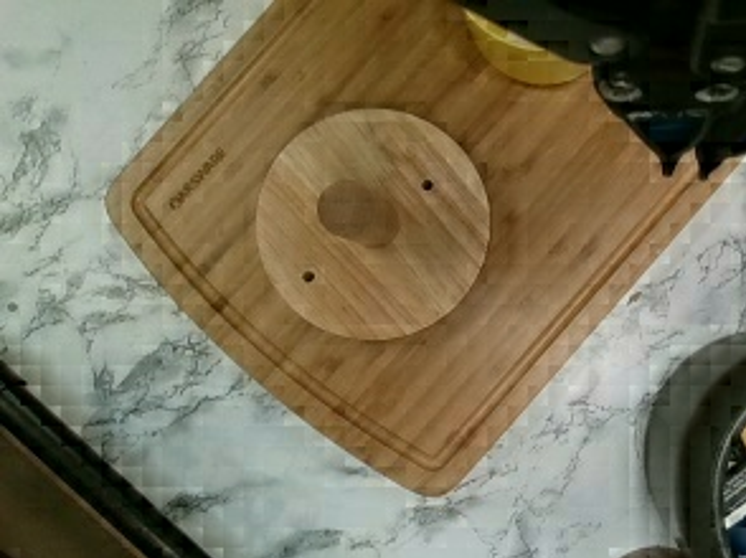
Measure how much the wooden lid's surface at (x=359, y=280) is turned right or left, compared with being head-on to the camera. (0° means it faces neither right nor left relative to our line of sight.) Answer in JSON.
{"direction": "left", "degrees": 14}
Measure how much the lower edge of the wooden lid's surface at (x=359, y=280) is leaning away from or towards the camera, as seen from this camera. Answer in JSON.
{"direction": "towards", "degrees": 3}
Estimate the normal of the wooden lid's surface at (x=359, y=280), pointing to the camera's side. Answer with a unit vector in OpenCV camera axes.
(-0.22, -0.05, -0.97)
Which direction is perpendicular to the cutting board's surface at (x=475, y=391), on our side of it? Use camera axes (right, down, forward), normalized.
(-0.21, -0.06, -0.98)
